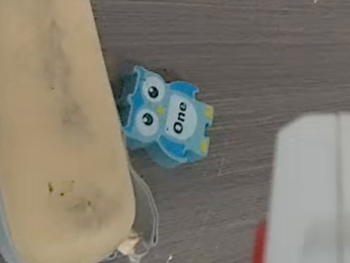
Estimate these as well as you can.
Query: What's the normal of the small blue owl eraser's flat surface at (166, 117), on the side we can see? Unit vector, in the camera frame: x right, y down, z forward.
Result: (0.53, -0.23, -0.82)
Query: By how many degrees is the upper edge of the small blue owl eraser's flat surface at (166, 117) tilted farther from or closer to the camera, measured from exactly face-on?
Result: 16 deg farther
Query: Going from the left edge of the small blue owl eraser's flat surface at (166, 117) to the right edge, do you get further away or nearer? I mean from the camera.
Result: further away
